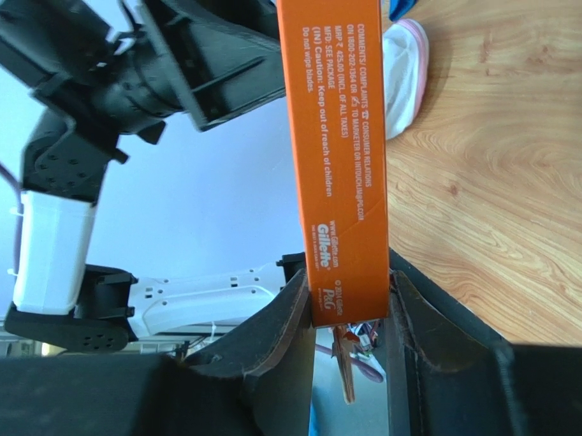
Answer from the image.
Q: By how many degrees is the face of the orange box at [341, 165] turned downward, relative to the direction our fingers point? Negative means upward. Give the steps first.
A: Normal (right, down, forward): x=-0.07, y=0.36, z=-0.93
Fingers: x=0.09, y=-0.76, z=0.65
Result: -28
